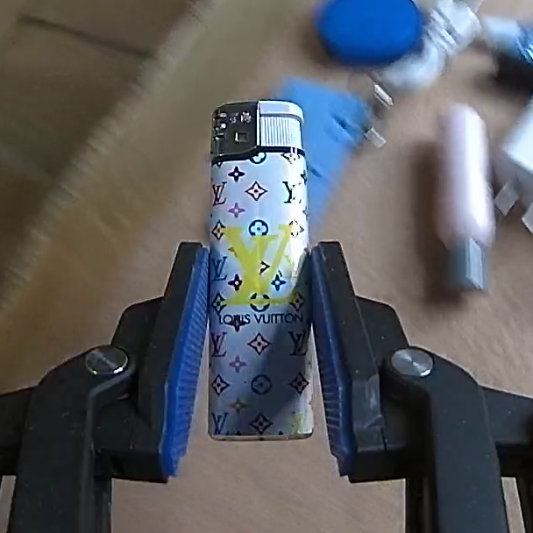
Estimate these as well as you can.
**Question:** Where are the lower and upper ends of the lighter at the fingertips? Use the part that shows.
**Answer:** (x=260, y=438) and (x=258, y=100)

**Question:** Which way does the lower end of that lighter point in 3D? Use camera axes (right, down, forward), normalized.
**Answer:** x=0.01, y=0.99, z=-0.13

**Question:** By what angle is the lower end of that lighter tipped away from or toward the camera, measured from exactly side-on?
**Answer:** 8 degrees toward

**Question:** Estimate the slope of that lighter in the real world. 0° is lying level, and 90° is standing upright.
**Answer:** 13 degrees

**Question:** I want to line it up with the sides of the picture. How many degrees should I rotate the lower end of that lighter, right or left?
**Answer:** 0 degrees

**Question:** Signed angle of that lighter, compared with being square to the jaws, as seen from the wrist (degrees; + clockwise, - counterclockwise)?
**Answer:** 0

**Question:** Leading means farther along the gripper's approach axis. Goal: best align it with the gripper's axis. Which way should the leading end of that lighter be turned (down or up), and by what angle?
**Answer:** turn it 52 degrees down

